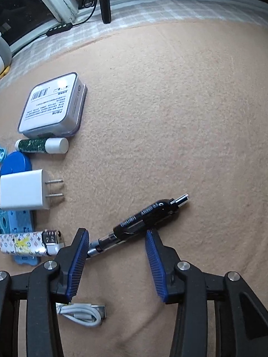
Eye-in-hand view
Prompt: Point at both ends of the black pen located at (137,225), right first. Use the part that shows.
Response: (187,193) and (85,253)

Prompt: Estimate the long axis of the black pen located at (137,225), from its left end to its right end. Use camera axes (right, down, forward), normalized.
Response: x=0.83, y=-0.55, z=-0.08

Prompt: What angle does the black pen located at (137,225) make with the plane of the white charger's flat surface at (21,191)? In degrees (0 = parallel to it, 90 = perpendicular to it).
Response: 19 degrees

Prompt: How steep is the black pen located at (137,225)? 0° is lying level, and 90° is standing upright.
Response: 2 degrees

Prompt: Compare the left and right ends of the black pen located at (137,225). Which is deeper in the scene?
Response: left

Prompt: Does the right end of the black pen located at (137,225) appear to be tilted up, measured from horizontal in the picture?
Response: yes

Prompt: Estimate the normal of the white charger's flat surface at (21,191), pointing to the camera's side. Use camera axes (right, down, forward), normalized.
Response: x=0.16, y=-0.19, z=-0.97

